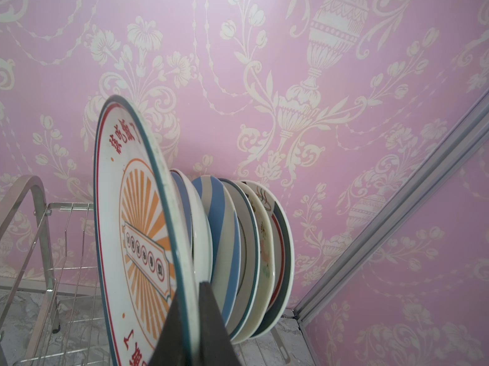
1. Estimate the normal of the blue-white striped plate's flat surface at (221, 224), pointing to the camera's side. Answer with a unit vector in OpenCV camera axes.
x=-0.75, y=-0.18, z=-0.63
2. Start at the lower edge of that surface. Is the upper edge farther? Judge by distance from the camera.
yep
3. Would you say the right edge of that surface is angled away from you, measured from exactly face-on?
nope
